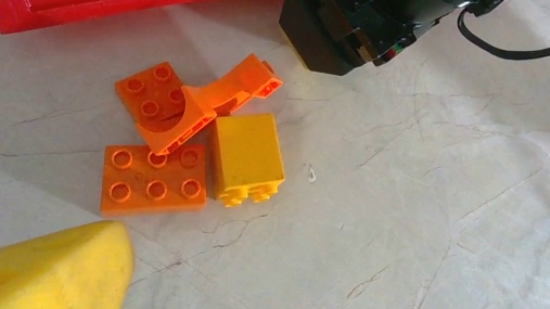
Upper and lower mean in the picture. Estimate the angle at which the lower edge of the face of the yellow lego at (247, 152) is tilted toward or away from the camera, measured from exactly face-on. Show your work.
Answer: Normal (right, down, forward): (0.27, -0.27, -0.92)
Result: 16 degrees toward
